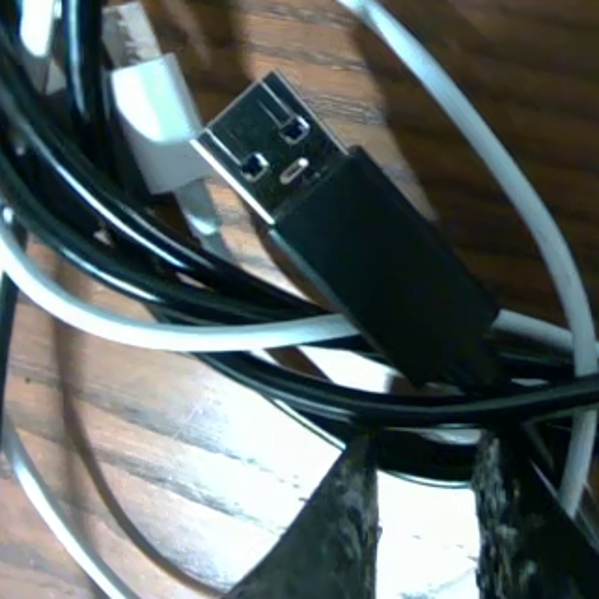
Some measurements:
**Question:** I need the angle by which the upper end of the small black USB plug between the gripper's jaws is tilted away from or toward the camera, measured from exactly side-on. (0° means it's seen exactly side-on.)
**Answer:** 4° toward

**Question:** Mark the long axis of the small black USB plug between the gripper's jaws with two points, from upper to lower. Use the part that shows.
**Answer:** (235,99) and (487,388)

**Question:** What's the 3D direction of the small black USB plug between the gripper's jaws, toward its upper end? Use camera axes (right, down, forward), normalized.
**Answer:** x=-0.67, y=-0.74, z=-0.05

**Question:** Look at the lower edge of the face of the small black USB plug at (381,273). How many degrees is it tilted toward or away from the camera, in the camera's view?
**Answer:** 7° away

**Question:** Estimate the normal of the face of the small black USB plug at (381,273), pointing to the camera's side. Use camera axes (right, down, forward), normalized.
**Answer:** x=-0.06, y=0.17, z=-0.98

